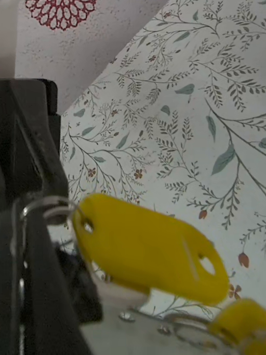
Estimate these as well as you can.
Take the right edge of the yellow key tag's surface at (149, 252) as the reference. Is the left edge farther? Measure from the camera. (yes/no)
no
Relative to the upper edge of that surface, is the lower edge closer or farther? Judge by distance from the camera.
closer
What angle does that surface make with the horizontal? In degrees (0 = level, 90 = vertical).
67 deg
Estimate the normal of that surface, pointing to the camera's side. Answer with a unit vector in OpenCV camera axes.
x=0.52, y=-0.55, z=-0.65
